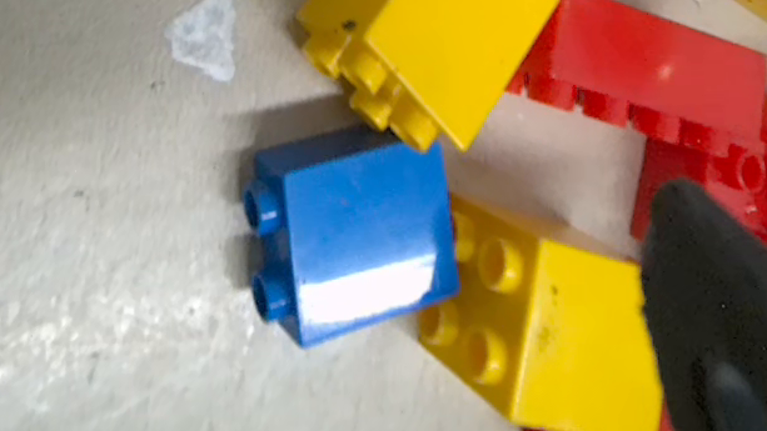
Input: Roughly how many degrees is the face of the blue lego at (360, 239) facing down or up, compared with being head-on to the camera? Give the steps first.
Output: Normal (right, down, forward): (0.48, 0.25, -0.84)
Result: down by 18°
